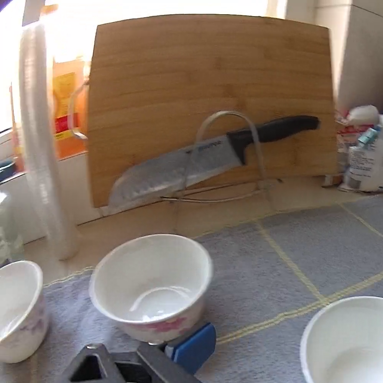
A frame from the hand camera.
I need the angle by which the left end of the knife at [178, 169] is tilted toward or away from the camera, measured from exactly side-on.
2° toward.
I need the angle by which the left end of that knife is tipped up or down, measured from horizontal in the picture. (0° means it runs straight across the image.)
22° down.
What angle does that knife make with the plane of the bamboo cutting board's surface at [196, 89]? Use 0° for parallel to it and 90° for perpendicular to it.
2°.
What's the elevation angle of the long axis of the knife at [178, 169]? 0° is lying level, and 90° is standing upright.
12°.
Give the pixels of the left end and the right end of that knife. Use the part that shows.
[104, 202] and [255, 142]
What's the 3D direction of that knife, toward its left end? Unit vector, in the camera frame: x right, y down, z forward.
(-0.93, 0.35, -0.05)
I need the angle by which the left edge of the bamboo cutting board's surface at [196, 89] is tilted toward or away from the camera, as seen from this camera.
8° toward.
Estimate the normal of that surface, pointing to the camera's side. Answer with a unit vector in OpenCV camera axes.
(0.12, 0.04, -0.99)
